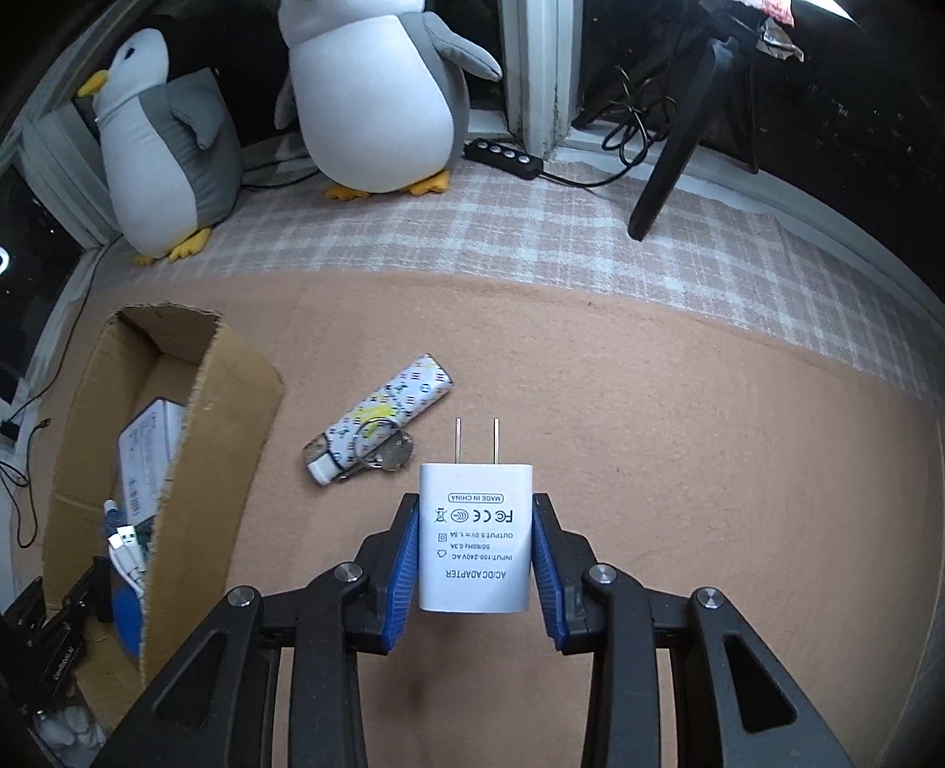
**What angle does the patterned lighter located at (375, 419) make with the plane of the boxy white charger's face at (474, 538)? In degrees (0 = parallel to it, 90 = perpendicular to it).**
0°

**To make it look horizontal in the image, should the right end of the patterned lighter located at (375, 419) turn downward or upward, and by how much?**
turn it down by 38°

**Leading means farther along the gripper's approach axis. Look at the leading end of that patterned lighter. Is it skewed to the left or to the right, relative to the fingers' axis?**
right

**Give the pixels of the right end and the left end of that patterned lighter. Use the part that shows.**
(443, 368) and (309, 472)

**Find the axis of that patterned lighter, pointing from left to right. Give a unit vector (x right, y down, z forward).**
[0.78, -0.59, 0.18]

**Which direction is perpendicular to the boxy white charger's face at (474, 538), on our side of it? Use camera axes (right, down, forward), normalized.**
[-0.04, -0.35, -0.94]

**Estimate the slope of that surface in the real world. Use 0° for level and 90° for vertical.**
5°

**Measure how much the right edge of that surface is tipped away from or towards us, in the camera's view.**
towards by 2°

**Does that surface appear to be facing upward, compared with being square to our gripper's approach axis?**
yes

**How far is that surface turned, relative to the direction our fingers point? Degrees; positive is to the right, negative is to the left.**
-3

